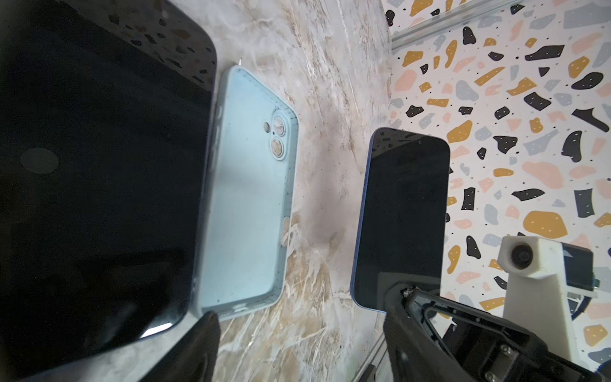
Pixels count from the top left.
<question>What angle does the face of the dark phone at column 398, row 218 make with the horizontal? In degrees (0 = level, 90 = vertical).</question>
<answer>55°</answer>
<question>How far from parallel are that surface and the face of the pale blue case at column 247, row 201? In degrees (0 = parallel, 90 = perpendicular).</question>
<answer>56°</answer>
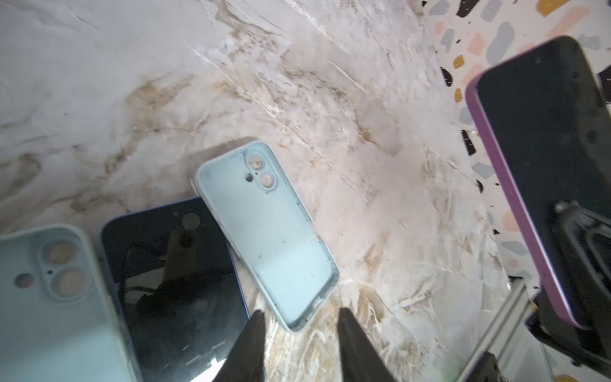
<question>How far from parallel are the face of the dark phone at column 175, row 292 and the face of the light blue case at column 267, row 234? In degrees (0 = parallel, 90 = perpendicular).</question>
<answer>3°</answer>
